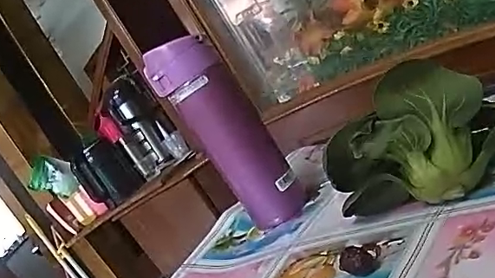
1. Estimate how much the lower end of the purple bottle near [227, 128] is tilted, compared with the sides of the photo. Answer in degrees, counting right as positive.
33
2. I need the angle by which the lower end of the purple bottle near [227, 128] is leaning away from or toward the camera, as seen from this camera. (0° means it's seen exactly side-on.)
away from the camera by 6°
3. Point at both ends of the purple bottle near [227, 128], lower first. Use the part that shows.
[288, 222] and [168, 36]
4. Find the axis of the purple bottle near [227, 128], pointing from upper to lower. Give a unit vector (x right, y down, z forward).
x=0.54, y=0.83, z=0.13
